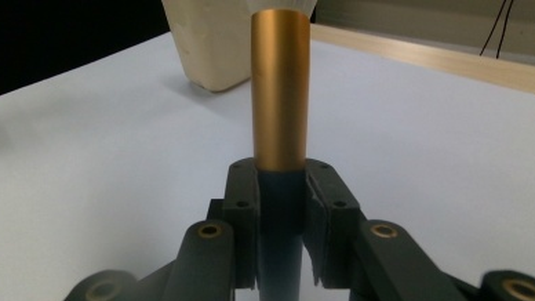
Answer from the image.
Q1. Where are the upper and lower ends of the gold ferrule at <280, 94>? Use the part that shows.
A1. <279, 9> and <281, 170>

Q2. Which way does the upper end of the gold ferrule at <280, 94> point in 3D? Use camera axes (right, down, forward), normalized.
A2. [-0.02, -0.98, -0.20]

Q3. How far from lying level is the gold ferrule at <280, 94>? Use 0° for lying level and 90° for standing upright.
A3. 62°

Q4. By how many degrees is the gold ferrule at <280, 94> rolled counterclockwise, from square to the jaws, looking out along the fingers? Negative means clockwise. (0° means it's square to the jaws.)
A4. 2

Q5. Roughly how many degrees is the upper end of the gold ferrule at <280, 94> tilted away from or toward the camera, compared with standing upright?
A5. 28° away

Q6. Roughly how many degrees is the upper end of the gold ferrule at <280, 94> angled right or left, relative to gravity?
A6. 6° right

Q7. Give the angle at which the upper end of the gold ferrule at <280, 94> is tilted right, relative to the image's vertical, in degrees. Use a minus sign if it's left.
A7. -1

